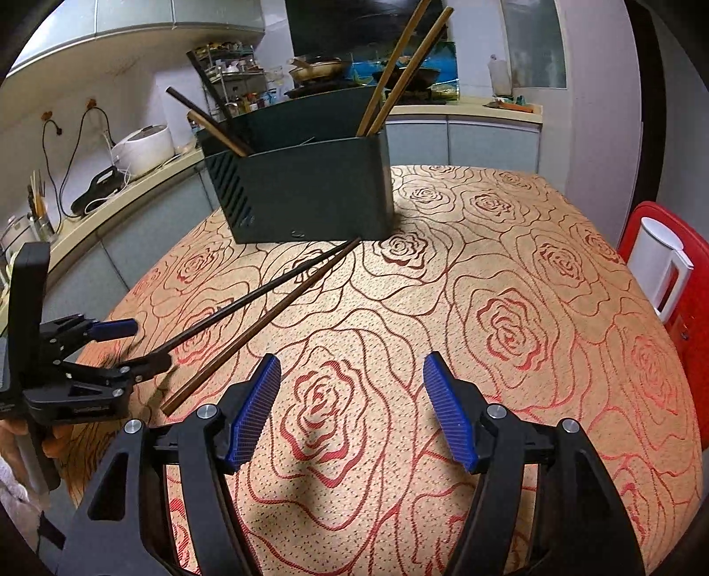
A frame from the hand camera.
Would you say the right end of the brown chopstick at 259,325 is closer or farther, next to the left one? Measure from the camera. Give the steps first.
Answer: Ends: right 361,240; left 163,413
Axis, left to right (right, down, forward): (0.59, -0.57, 0.57)
Result: farther
